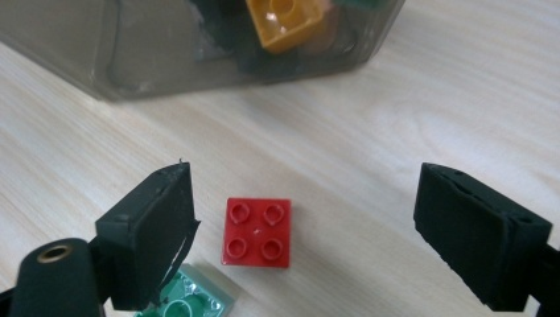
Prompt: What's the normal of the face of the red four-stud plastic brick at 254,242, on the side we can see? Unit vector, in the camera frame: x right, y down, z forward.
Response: x=-0.05, y=-0.31, z=-0.95

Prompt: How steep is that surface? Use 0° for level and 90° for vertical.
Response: 2 degrees

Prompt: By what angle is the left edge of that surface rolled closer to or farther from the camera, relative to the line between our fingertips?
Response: farther by 3 degrees

